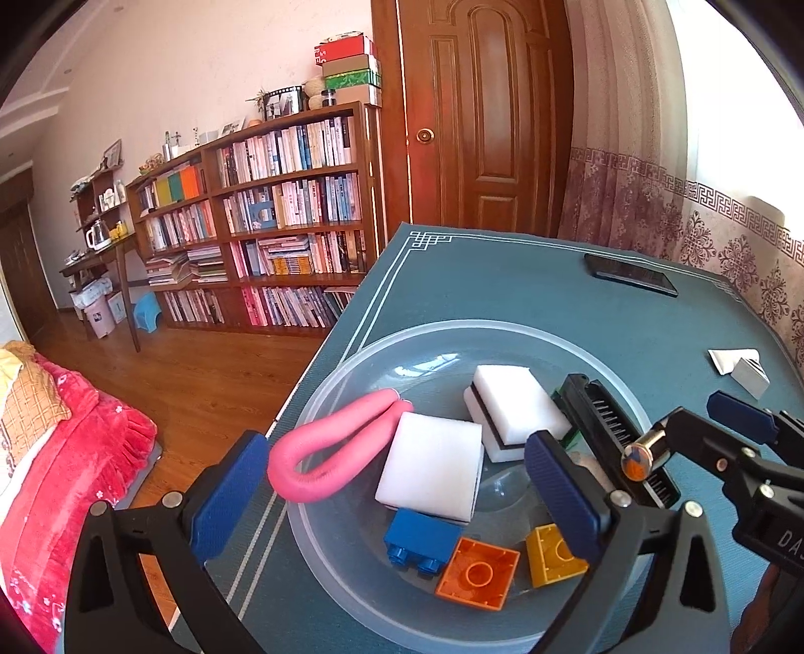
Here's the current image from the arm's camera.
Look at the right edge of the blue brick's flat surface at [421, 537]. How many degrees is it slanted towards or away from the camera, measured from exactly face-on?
1° towards the camera

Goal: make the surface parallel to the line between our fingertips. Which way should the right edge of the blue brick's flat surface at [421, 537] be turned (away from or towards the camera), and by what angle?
Turn it 6° away from the camera

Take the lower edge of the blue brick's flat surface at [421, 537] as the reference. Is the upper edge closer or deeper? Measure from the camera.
Deeper

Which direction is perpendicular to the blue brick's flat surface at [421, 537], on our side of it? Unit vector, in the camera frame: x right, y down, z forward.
(-0.07, -0.76, -0.65)

